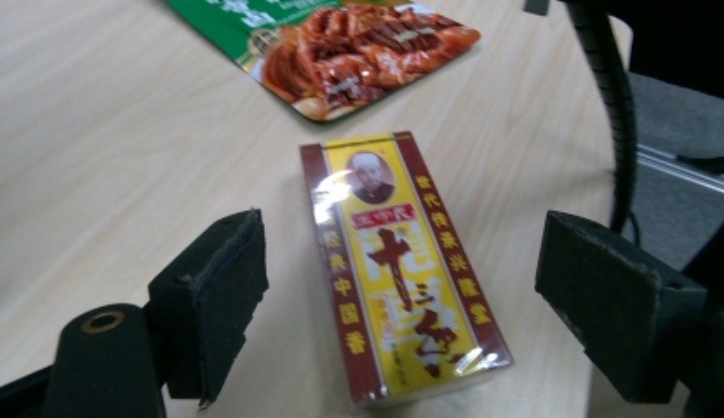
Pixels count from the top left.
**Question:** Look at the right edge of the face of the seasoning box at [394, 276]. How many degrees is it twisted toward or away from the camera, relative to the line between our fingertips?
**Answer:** away by 3°

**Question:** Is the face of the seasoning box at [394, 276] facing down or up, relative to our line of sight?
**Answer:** up

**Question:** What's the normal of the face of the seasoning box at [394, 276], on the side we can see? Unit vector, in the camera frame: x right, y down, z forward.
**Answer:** x=0.04, y=-0.59, z=-0.81

